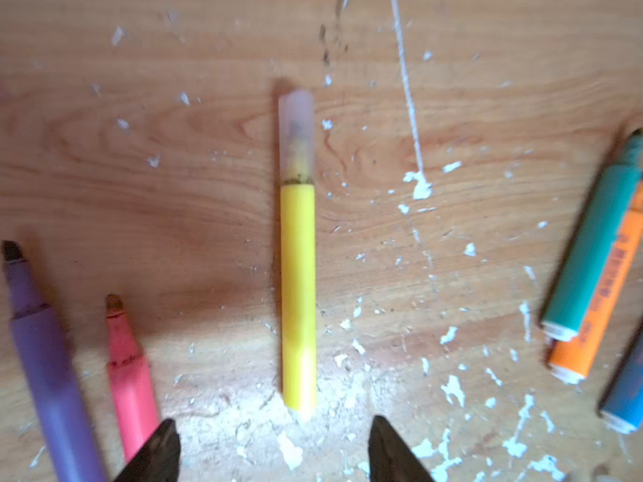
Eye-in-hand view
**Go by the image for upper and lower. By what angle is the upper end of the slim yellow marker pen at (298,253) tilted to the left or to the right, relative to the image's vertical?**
0 degrees.

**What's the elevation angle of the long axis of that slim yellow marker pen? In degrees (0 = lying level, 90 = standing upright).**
1 degree.

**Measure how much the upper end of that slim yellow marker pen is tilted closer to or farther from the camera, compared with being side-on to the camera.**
Closer to the camera by 5 degrees.

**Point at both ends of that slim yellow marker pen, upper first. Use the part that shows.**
(297,90) and (298,414)

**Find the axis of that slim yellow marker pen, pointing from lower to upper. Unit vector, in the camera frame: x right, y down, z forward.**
[0.00, -1.00, -0.03]

